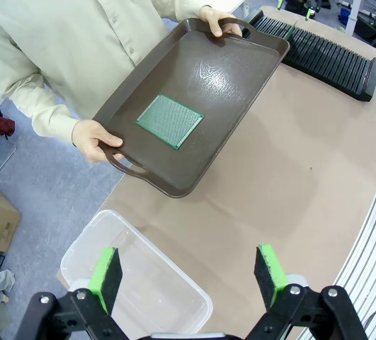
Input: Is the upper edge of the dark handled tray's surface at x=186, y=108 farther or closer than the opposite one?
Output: Farther.
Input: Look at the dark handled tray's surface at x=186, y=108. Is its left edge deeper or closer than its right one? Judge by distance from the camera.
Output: Deeper.
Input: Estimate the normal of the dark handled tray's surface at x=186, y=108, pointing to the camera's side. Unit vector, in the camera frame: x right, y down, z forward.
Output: x=-0.27, y=-0.34, z=-0.90
